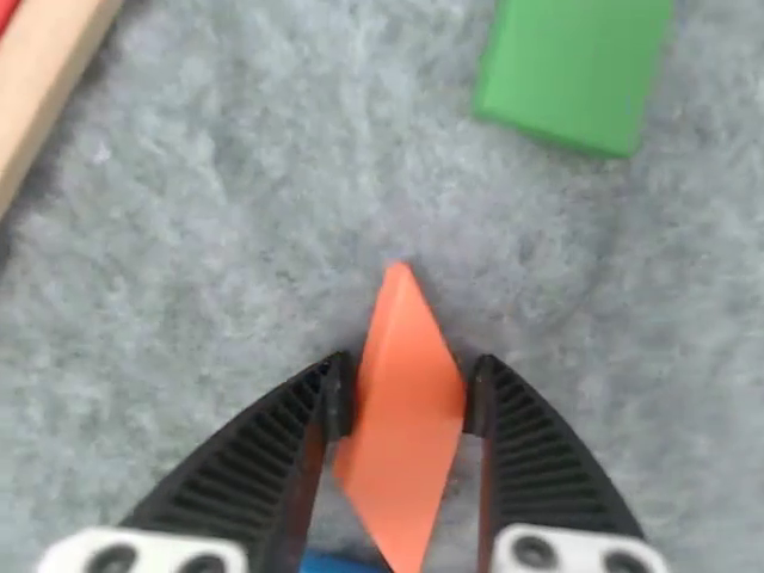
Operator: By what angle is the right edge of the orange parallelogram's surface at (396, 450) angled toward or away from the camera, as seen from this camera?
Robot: Away from the camera by 16 degrees.
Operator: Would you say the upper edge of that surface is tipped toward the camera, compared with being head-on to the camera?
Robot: Yep.
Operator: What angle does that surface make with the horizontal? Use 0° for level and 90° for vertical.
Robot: 4 degrees.
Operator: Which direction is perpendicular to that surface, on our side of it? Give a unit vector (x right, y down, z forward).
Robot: x=0.21, y=0.20, z=-0.96
